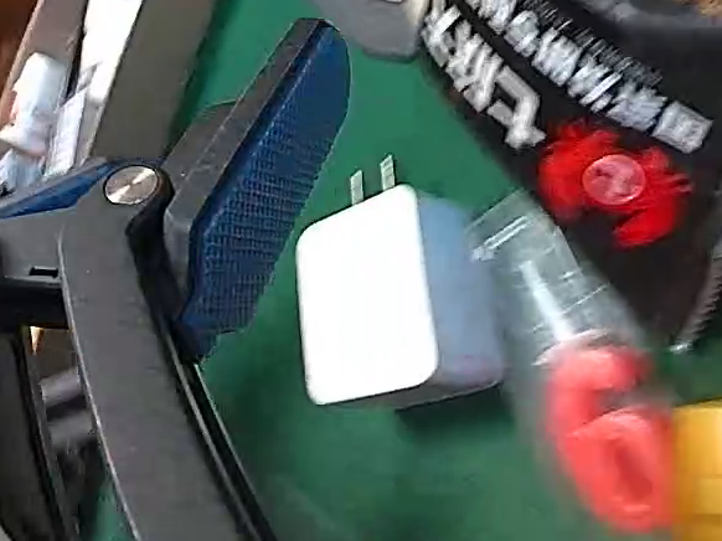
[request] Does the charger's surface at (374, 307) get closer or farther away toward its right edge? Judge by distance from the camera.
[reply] Closer
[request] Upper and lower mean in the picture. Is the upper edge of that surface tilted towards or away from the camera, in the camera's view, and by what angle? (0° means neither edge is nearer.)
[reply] 10° away from the camera
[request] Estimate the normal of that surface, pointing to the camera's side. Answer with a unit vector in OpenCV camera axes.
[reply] x=-0.71, y=-0.16, z=-0.69
